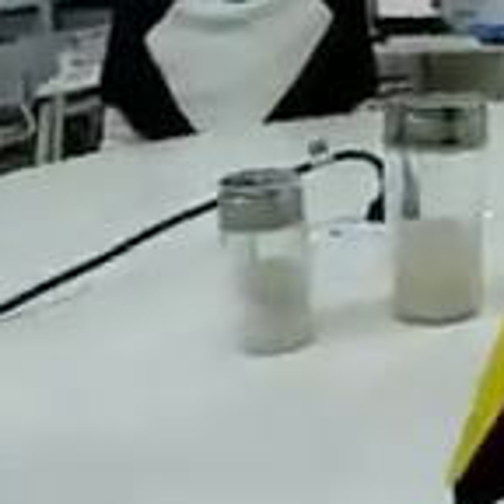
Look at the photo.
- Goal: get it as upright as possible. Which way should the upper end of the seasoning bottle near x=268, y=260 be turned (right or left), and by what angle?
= turn it 1° right
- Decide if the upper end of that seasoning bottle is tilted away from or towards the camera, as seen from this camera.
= towards
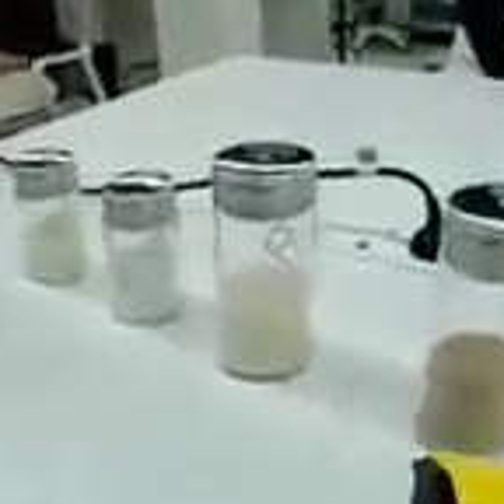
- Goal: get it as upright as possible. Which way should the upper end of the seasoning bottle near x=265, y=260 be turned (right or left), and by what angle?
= turn it 1° right
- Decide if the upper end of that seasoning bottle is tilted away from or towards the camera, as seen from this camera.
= towards
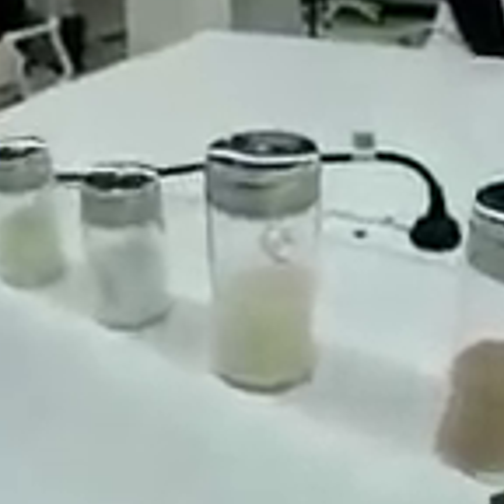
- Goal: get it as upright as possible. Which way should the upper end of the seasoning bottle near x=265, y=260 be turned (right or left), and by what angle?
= turn it 1° left
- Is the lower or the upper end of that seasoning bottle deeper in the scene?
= lower
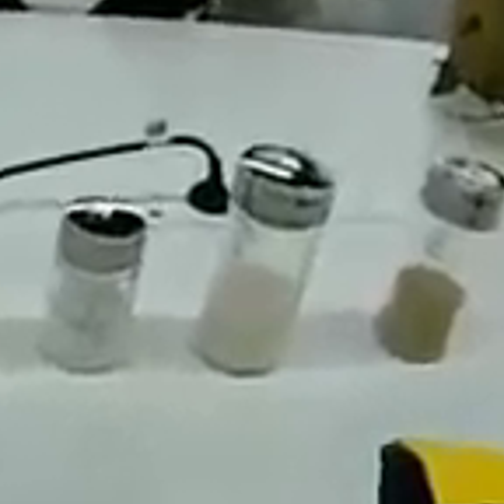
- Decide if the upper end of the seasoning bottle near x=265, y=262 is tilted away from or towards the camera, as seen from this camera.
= towards
